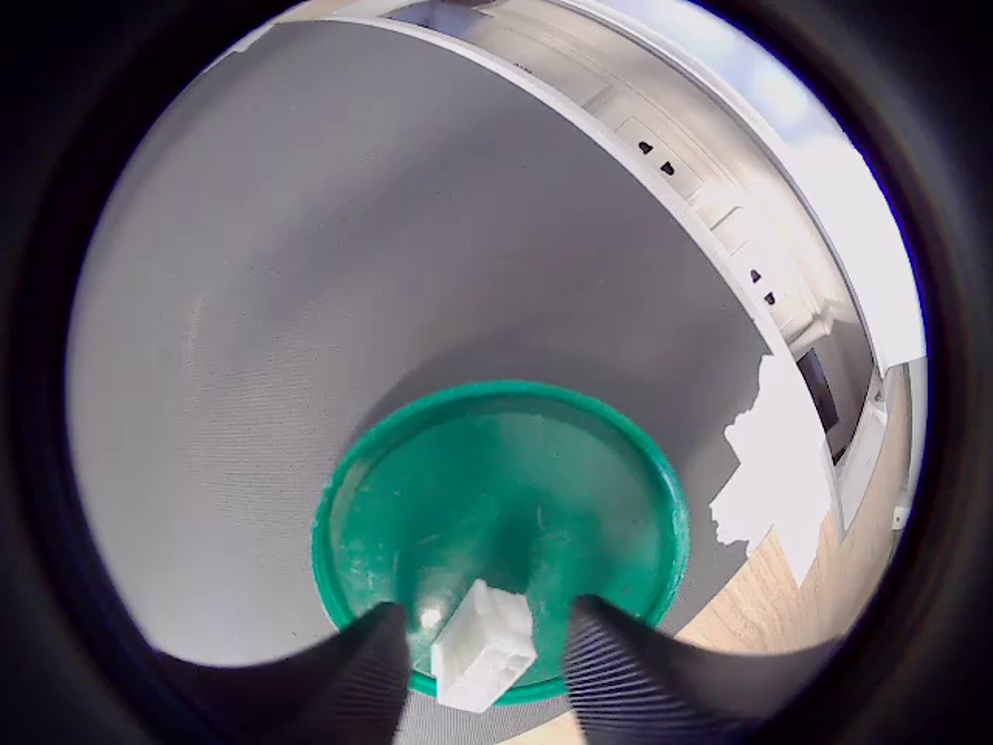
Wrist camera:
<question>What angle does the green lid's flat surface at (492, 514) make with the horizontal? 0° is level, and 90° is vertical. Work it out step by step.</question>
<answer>Normal (right, down, forward): x=0.04, y=-0.01, z=-1.00
Up: x=0.08, y=-0.02, z=-1.00
Result: 2°</answer>
